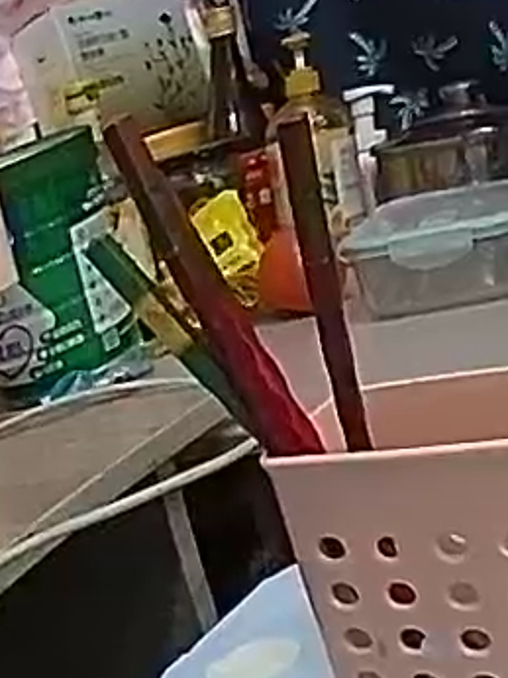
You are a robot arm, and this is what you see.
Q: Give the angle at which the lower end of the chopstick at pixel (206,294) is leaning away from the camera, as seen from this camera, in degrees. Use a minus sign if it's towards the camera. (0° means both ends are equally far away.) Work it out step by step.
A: Ends: lower (304,464); upper (114,124)
Axis, upper to lower (right, down, forward): [0.51, 0.84, 0.17]
Result: 7
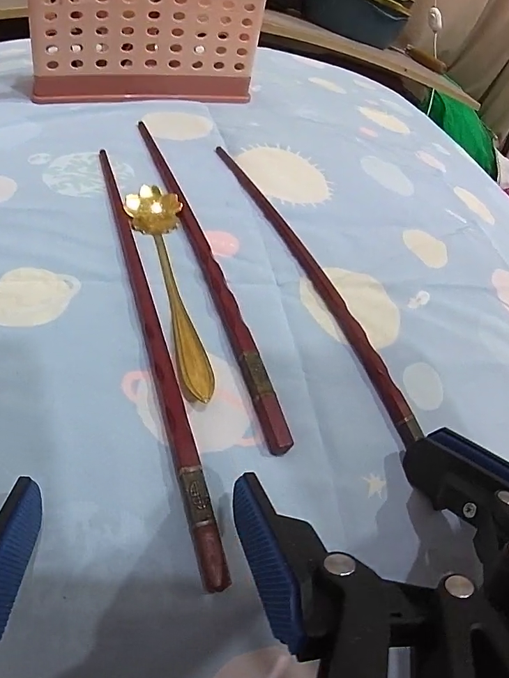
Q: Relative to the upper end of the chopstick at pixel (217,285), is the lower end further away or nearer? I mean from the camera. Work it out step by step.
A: Ends: lower (282,454); upper (140,122)
Axis, upper to lower (right, down, forward): [0.33, 0.79, -0.51]
Result: Nearer.
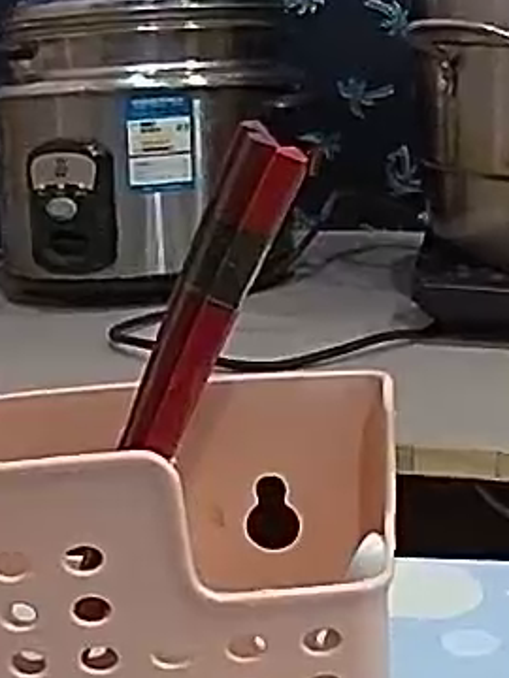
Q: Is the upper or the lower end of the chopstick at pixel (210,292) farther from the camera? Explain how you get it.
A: Ends: lower (145,455); upper (281,132)
Axis, upper to lower (right, down, forward): [-0.36, 0.88, 0.31]
Result: Lower.
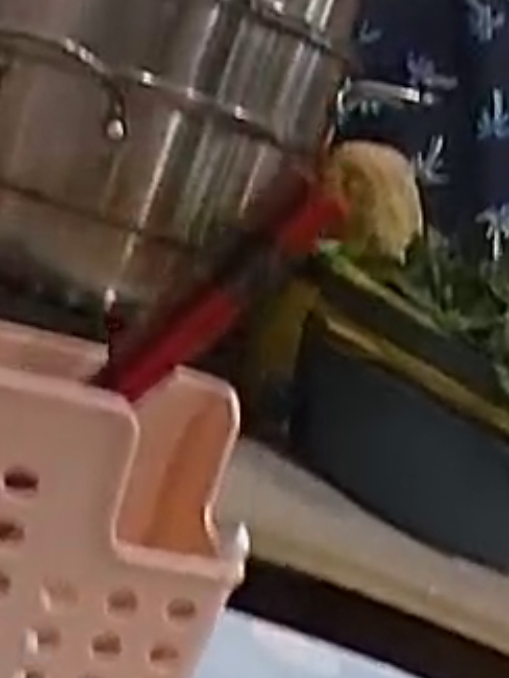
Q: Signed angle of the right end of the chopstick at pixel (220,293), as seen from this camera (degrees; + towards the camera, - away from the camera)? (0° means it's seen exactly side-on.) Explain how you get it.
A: Ends: right (334,194); left (106,396)
Axis, left to right (right, down, forward): [0.73, -0.68, 0.05]
Result: -3
